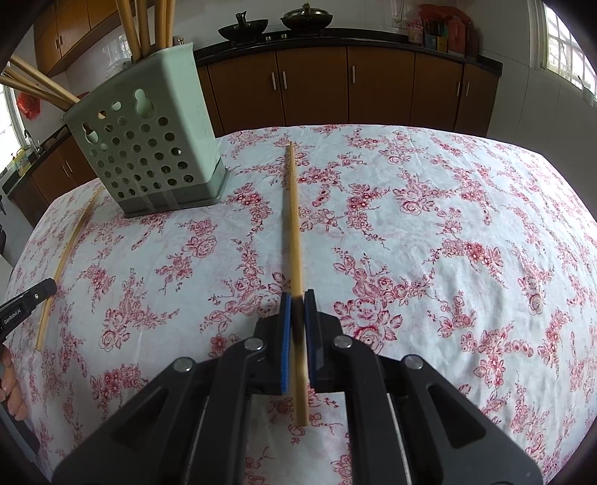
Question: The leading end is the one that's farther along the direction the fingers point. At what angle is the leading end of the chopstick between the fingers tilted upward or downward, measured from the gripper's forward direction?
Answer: 36 degrees upward.

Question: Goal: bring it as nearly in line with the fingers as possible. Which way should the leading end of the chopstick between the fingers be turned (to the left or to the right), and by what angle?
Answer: Turn it 3 degrees to the right.

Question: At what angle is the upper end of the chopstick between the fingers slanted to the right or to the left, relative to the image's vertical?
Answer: 2 degrees to the left.

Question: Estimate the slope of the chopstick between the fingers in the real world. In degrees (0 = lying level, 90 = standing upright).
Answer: 1 degree.

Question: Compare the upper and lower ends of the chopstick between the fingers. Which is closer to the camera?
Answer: The lower end.

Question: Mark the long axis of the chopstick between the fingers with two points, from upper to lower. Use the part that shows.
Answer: (291, 141) and (302, 426)

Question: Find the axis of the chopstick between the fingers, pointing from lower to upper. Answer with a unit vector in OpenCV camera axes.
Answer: x=-0.04, y=-0.78, z=0.63

